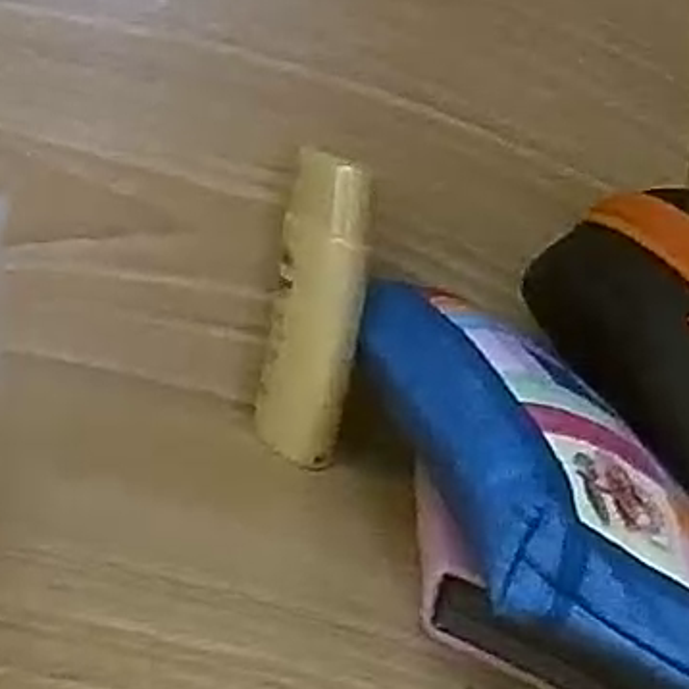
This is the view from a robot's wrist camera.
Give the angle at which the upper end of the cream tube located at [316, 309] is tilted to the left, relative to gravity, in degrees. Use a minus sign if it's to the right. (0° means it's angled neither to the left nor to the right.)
1

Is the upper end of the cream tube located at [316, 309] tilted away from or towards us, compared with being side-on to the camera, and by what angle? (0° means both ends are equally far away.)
towards us by 12 deg

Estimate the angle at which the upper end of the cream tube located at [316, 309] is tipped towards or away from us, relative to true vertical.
towards us by 2 deg

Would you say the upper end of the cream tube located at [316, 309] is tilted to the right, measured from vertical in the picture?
yep

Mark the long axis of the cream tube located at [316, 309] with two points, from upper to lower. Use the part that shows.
[333, 154] and [289, 463]

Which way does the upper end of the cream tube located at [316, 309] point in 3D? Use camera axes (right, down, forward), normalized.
[0.24, -0.94, -0.23]

